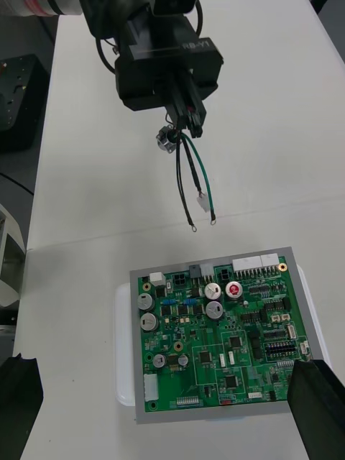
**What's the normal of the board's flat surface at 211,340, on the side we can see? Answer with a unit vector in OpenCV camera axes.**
(-0.17, -0.38, -0.91)

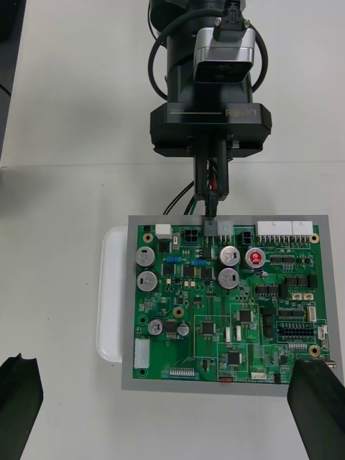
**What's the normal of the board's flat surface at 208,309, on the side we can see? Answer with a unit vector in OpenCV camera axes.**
(-0.07, -0.18, -0.98)

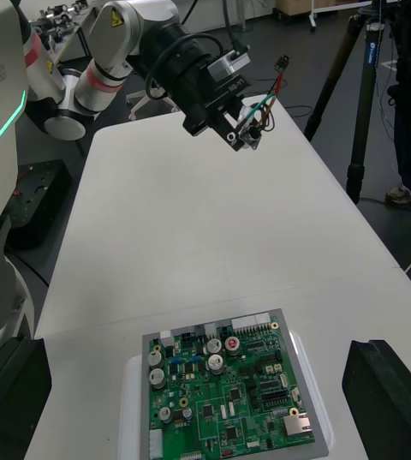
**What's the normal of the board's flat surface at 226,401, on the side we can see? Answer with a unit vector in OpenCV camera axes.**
(-0.16, -0.67, -0.73)

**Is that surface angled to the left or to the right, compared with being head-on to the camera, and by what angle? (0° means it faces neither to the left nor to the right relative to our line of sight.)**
to the left by 7°

